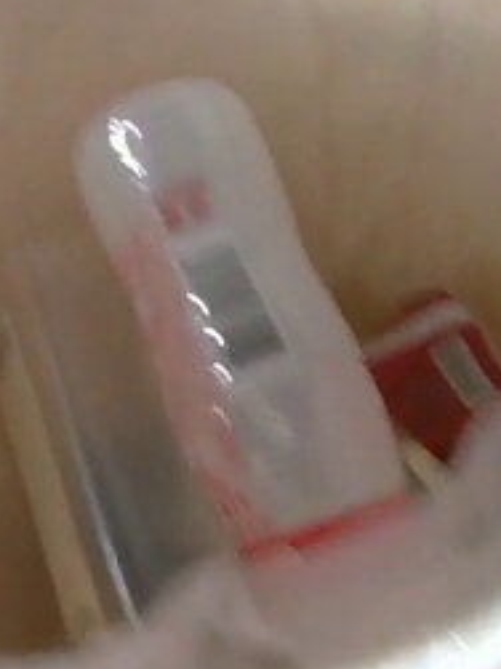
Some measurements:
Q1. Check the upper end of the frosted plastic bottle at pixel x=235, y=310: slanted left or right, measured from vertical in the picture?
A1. left

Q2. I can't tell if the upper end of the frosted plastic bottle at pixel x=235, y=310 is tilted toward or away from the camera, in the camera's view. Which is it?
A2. away

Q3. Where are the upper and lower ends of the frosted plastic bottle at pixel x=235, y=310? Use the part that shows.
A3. x=143, y=88 and x=326, y=533

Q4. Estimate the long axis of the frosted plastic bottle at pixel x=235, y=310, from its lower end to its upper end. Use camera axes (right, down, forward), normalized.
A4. x=-0.37, y=-0.89, z=0.27

